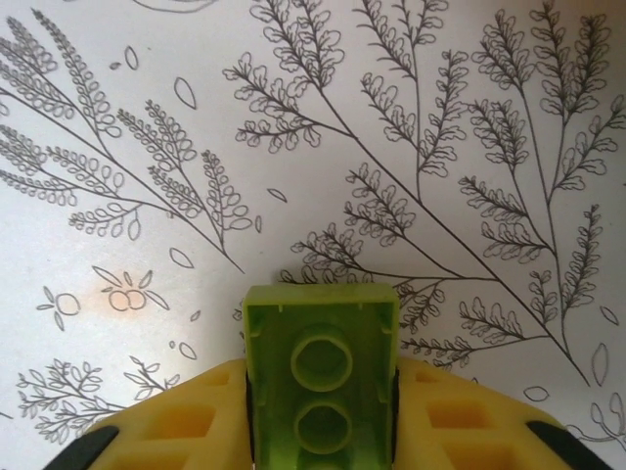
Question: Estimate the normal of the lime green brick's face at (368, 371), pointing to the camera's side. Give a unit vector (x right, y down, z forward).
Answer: x=0.01, y=0.15, z=-0.99

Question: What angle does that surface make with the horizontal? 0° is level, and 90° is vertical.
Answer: 3°

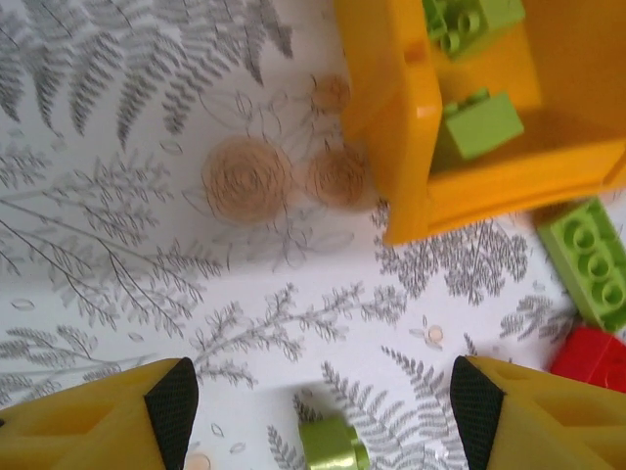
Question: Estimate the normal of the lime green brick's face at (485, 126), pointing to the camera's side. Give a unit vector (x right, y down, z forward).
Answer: x=0.11, y=-0.02, z=-0.99

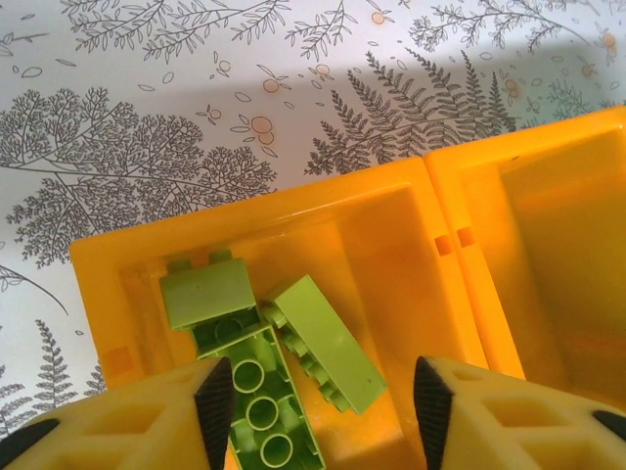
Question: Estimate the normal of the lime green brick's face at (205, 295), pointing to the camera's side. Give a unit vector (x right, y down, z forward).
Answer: x=0.24, y=-0.31, z=-0.92

